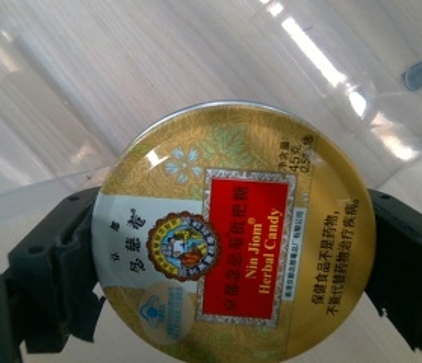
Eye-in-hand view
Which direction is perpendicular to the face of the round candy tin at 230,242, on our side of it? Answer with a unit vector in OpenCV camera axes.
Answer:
(-0.02, 0.18, -0.98)
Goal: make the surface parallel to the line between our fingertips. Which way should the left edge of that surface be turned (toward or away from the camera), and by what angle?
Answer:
Turn it 4° toward the camera
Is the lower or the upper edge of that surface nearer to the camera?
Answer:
Upper
